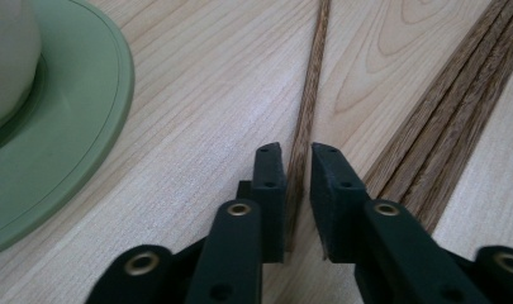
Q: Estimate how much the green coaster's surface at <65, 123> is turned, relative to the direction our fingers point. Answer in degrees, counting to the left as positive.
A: -1
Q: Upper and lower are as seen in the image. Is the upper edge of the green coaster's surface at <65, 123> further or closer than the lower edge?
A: further
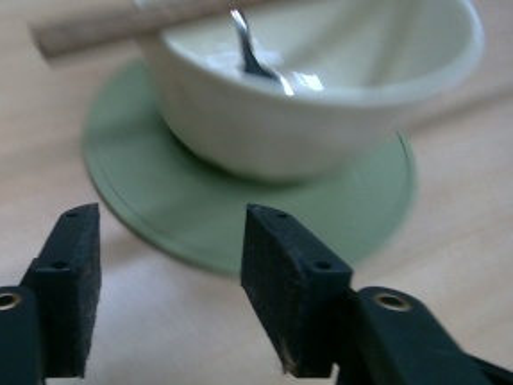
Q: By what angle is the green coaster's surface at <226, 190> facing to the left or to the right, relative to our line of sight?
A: to the right by 14 degrees
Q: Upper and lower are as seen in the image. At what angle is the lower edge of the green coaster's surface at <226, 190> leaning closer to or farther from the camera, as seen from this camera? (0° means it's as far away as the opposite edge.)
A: closer to the camera by 38 degrees
